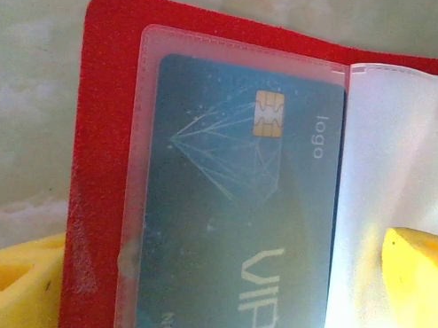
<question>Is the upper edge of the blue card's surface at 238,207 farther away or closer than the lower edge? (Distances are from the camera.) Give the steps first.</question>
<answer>Normal (right, down, forward): x=0.42, y=0.14, z=-0.90
Result: closer</answer>
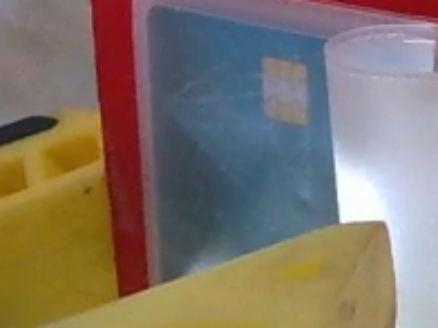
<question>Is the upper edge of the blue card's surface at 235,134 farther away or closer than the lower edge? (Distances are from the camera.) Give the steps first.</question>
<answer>Normal (right, down, forward): x=-0.70, y=0.37, z=-0.61
Result: closer</answer>
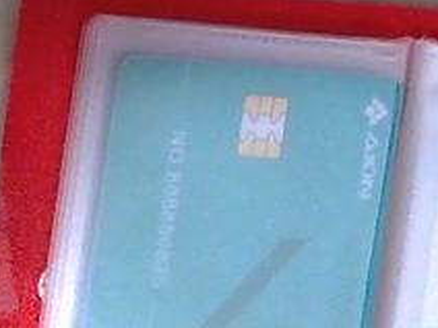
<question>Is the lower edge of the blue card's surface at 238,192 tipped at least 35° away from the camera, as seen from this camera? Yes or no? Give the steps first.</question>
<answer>Normal (right, down, forward): x=0.34, y=0.35, z=-0.87
Result: no</answer>
